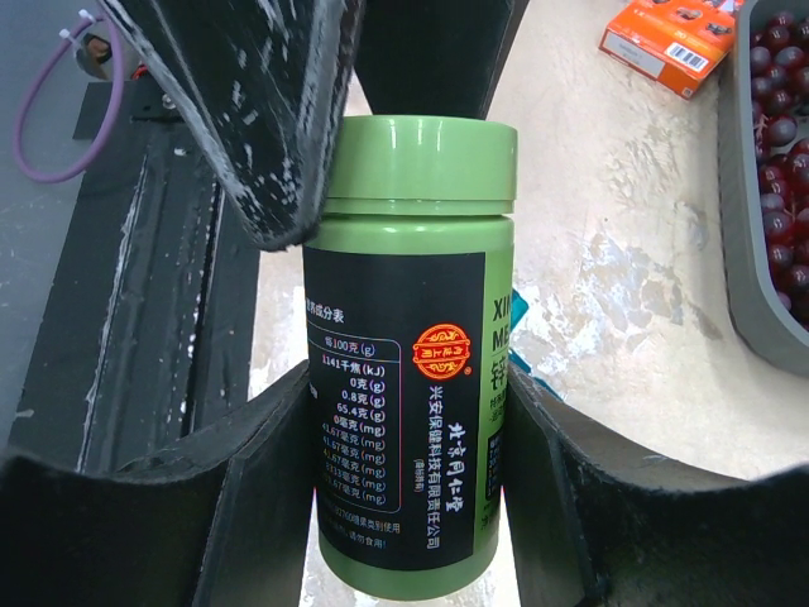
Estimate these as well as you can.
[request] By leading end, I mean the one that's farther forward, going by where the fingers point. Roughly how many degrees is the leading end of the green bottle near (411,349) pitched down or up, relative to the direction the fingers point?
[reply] Up by 53 degrees.
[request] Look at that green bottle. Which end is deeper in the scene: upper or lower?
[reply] Lower.
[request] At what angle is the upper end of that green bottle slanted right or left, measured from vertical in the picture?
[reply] Right by 1 degree.
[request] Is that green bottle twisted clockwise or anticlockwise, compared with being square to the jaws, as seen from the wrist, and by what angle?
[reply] Clockwise by 2 degrees.
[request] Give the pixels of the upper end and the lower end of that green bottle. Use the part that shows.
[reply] (417,115) and (406,600)
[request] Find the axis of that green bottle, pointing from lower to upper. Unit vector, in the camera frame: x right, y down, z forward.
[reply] [0.02, -0.98, -0.21]
